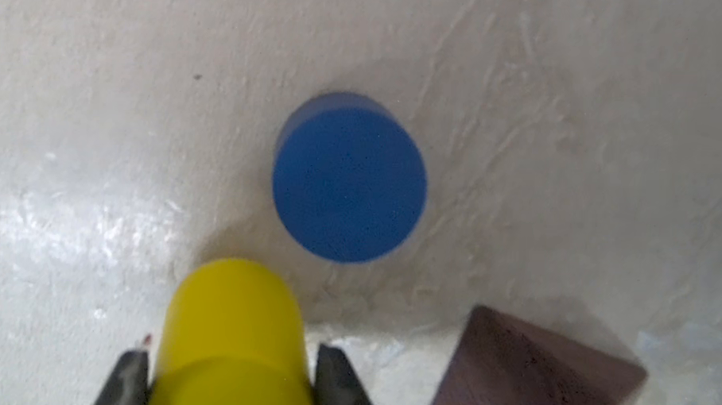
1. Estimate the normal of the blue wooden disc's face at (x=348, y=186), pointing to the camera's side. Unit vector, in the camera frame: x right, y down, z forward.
(0.10, 0.34, -0.93)
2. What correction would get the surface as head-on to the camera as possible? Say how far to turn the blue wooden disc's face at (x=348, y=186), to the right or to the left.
Turn it to the left by 5°
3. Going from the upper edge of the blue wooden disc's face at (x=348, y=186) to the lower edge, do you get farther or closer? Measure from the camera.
Farther
